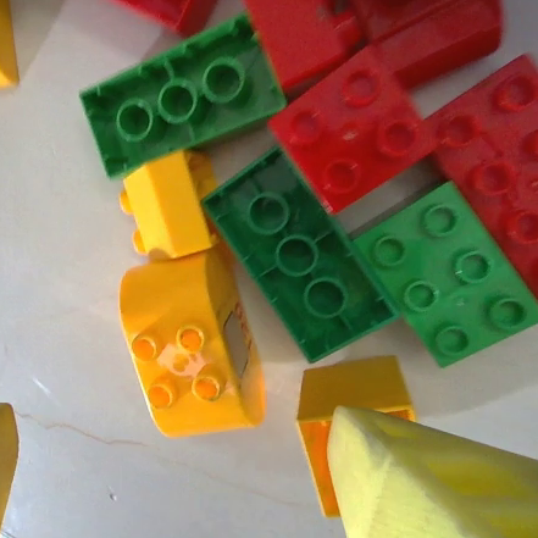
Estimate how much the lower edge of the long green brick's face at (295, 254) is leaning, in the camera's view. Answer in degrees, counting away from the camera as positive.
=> 6
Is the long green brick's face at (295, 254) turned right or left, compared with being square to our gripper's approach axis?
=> left
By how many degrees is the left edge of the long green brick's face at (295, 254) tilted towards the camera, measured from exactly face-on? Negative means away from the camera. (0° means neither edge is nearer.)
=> 0
